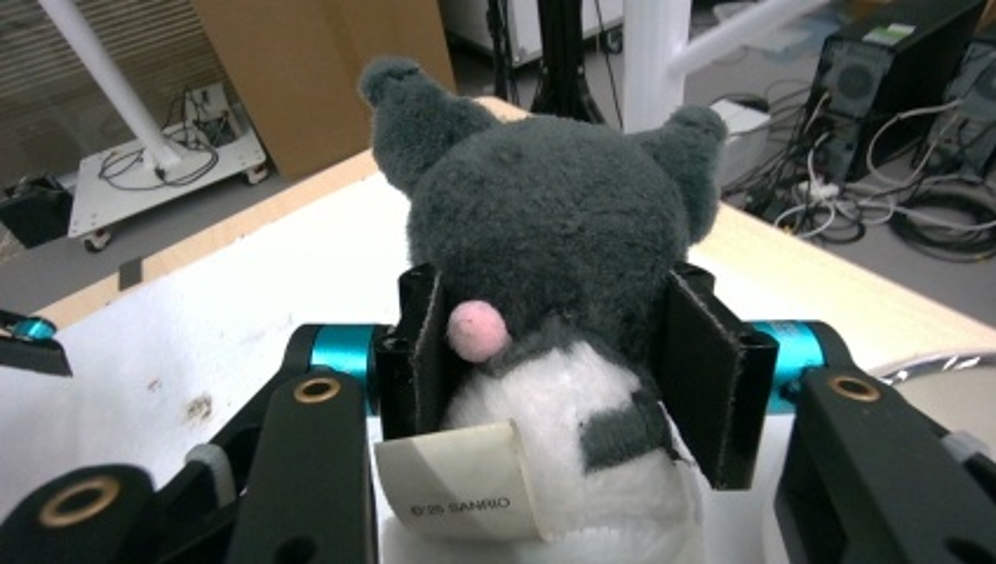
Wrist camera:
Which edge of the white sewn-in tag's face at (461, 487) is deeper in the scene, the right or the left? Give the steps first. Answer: Normal (right, down, forward): x=-0.20, y=0.26, z=-0.94
Result: The left edge.
